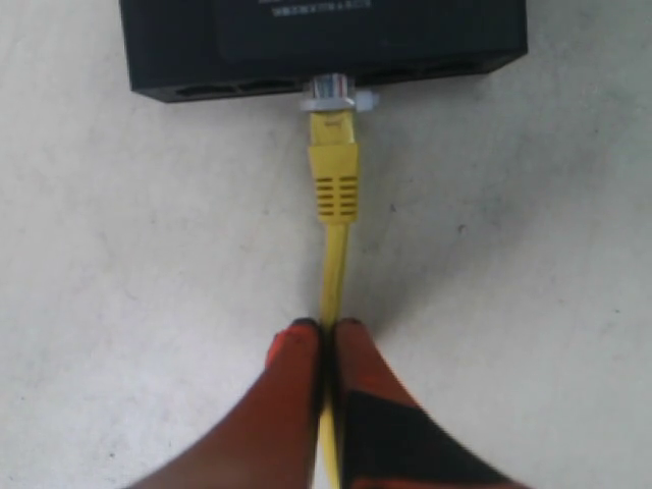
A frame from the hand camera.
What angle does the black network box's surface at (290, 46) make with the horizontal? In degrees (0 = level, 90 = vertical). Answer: 4°
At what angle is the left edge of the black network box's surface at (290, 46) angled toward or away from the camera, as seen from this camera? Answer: away by 4°
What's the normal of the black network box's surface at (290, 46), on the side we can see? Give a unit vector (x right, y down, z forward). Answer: [0.00, 0.23, -0.97]
